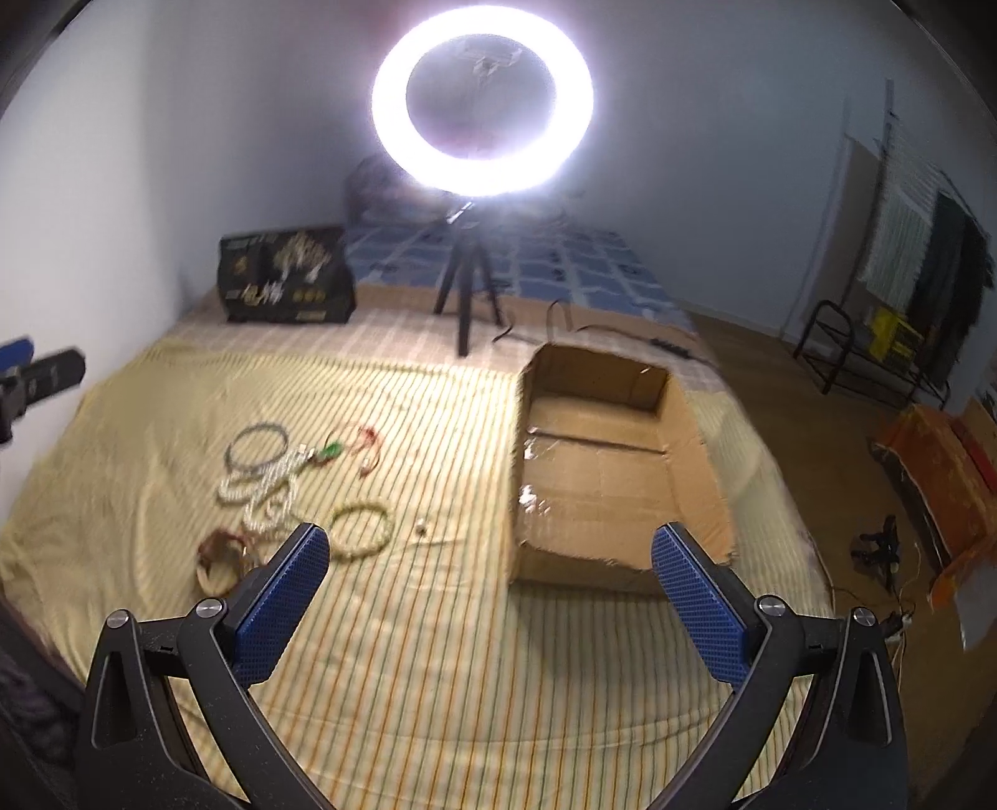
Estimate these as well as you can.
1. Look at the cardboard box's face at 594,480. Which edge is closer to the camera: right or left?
the left edge
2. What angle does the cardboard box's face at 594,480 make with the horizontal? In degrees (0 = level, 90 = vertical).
0 deg
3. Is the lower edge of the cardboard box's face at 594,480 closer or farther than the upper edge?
closer
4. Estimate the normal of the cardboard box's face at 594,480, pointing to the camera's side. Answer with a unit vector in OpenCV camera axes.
[0.10, -0.77, -0.63]
